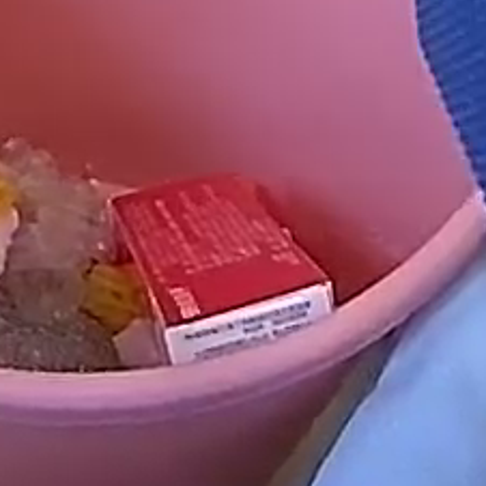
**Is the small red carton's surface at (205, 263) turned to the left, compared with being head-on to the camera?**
yes

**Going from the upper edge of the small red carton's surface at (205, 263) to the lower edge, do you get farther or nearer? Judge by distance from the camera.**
nearer

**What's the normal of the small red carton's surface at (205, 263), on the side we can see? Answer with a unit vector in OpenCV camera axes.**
(-0.21, -0.93, -0.30)

